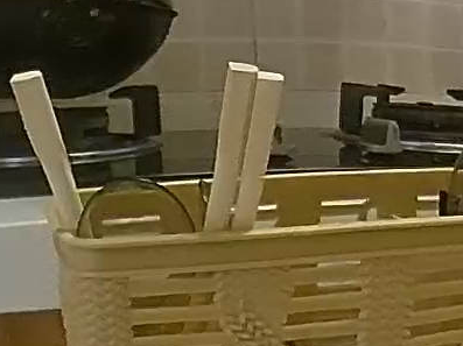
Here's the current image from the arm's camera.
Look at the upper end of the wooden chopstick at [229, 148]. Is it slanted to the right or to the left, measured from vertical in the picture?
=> right
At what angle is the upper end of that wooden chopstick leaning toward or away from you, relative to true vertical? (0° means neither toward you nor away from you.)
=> 18° toward
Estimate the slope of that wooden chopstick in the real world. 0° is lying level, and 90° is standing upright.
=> 70°
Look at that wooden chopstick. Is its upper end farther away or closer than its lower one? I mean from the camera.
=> closer
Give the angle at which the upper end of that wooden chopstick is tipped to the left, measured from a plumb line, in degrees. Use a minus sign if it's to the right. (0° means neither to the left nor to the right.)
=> -9
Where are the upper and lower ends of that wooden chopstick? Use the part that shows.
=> [241, 63] and [216, 232]
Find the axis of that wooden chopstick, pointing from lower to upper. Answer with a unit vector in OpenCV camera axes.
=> (0.15, -0.87, -0.47)
